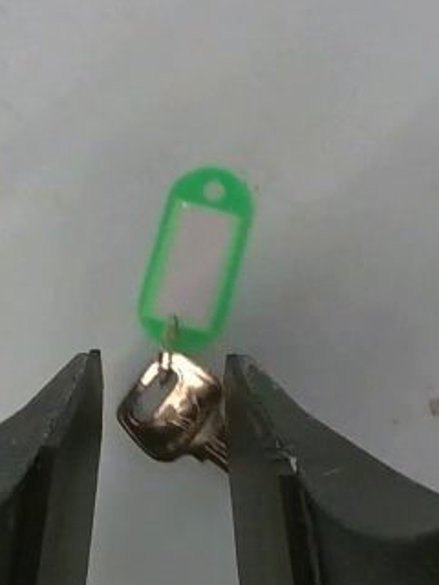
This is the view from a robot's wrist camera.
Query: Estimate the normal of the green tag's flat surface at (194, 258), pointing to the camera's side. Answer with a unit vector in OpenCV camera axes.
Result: x=0.02, y=-0.24, z=-0.97
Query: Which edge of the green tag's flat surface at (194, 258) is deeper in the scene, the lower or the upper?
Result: Upper.
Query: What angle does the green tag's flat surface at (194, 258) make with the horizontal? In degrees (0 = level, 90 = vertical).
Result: 1 degree.
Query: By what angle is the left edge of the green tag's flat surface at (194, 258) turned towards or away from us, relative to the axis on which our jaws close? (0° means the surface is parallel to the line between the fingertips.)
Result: Away by 3 degrees.
